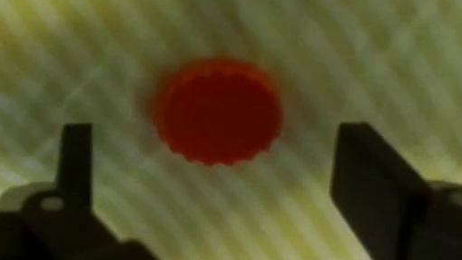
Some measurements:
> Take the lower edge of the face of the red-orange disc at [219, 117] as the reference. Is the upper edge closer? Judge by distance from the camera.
yes
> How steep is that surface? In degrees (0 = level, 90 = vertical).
2°
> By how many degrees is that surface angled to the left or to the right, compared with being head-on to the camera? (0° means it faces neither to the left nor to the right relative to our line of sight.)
to the right by 8°
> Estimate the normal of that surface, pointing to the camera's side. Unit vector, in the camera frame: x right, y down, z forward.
[0.12, 0.59, -0.80]
